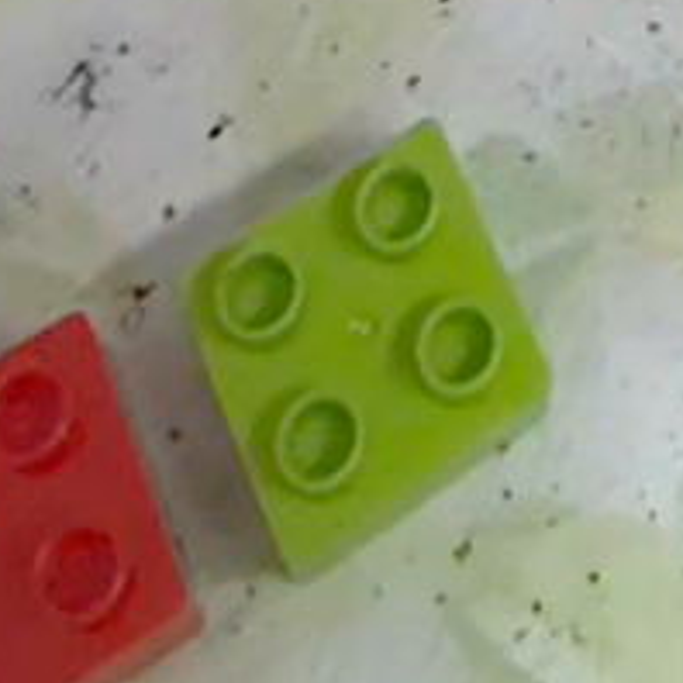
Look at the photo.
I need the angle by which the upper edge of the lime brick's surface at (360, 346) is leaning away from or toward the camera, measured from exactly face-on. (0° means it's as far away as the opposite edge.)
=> away by 8°
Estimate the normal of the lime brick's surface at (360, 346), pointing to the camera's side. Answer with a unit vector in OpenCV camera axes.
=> (-0.10, -0.14, -0.99)
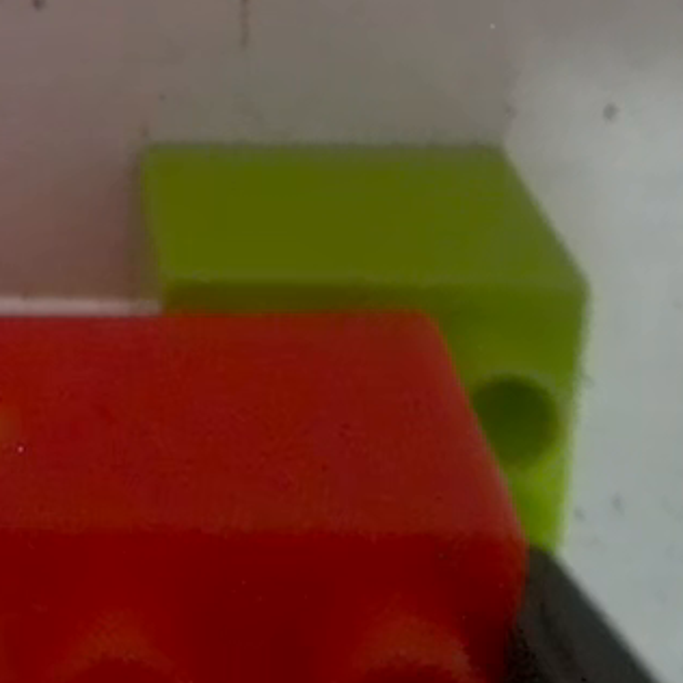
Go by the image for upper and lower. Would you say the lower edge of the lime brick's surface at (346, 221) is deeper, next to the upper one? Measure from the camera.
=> no
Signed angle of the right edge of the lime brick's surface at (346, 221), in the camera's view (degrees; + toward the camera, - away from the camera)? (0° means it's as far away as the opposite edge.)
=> -9
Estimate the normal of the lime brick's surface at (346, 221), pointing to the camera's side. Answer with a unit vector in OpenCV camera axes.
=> (0.09, -0.78, -0.62)
